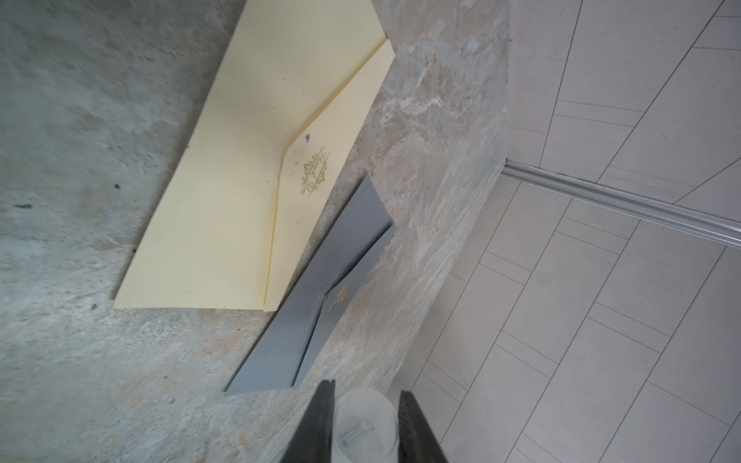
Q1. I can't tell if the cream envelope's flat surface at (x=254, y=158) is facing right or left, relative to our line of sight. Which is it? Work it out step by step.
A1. Normal (right, down, forward): x=0.76, y=0.39, z=-0.51
Result: Right

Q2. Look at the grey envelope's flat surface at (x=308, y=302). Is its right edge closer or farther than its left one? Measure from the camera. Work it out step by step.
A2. Normal (right, down, forward): x=0.77, y=0.40, z=-0.51
Result: Farther

